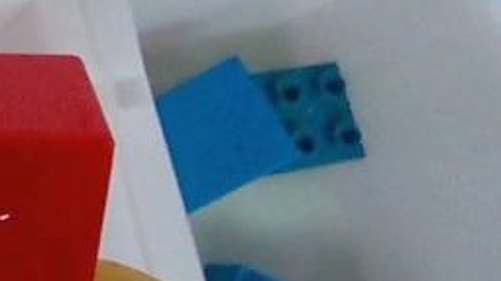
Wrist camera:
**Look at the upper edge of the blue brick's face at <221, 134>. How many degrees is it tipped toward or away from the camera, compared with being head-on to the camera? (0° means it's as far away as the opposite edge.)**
toward the camera by 8°

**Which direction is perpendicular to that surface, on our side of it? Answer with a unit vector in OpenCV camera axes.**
(0.13, 0.15, -0.98)

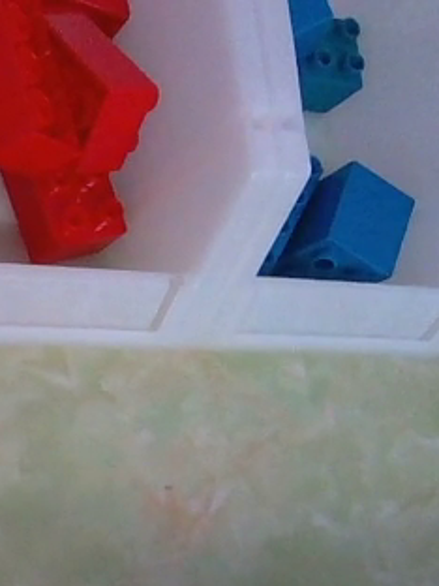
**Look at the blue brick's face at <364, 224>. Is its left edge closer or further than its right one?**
closer

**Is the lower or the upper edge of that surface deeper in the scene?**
the upper edge

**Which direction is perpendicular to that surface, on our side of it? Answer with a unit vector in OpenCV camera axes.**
(0.63, -0.30, -0.72)

